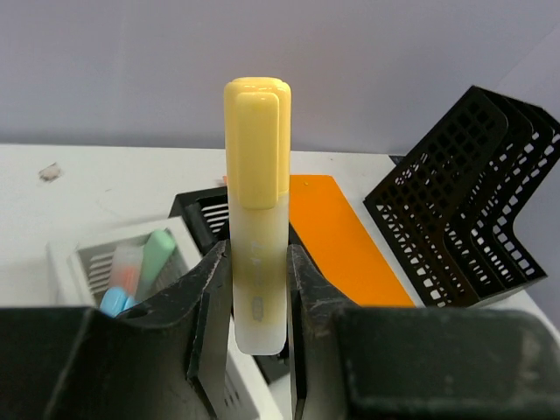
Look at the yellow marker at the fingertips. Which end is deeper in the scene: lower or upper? the lower end
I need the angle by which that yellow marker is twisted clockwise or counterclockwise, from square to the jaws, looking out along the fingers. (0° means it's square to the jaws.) 0 degrees
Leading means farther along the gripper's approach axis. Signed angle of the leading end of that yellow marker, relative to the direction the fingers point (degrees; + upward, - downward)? 62
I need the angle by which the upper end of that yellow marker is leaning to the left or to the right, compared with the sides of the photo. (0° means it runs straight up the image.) to the left by 1 degree
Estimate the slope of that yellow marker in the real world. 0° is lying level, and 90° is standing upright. 55 degrees
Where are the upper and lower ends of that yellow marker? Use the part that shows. (255, 78) and (261, 354)
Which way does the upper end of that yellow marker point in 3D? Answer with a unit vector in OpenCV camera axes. (0.00, -0.92, -0.38)
